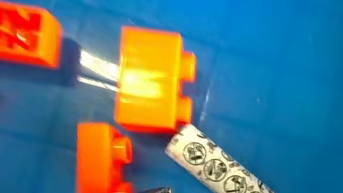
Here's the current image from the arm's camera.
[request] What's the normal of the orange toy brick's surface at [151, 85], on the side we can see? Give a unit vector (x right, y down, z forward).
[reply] (-0.08, -0.35, -0.93)
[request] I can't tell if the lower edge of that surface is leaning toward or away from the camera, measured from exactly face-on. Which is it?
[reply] toward
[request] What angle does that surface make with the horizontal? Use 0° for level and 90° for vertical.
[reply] 1 degree
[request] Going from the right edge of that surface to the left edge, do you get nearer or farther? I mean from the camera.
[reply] farther
